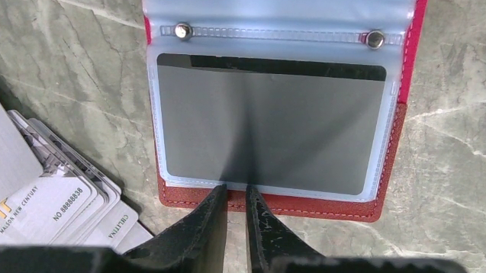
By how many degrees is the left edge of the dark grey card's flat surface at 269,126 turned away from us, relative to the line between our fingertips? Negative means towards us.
7

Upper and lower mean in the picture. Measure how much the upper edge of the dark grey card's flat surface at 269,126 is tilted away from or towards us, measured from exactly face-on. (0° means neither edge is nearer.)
towards us by 20 degrees

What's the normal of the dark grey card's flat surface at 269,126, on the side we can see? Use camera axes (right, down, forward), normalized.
[-0.15, 0.37, -0.92]

